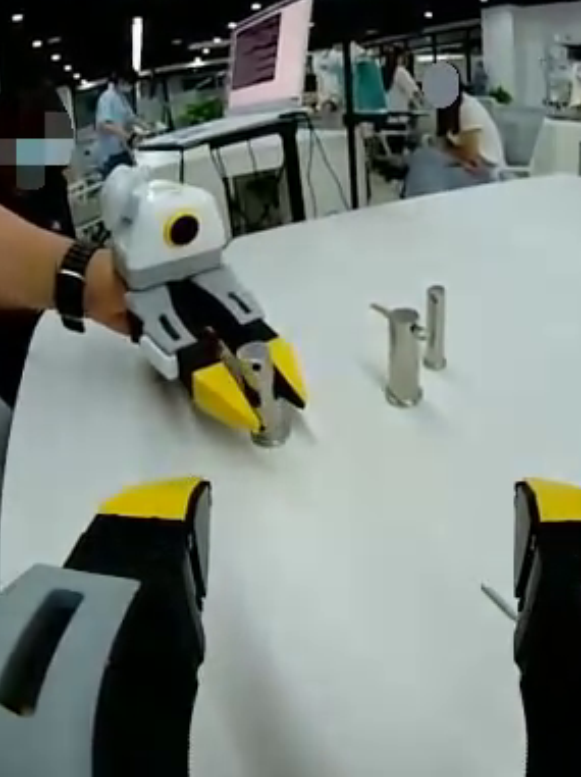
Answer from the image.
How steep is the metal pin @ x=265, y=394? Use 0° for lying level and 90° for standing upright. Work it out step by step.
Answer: Ends: upper x=250, y=343; lower x=281, y=444
Axis, lower to upper (right, down, forward): (-0.21, -0.79, -0.58)
Up: (-0.14, -0.79, -0.60)
Result: 86 degrees.
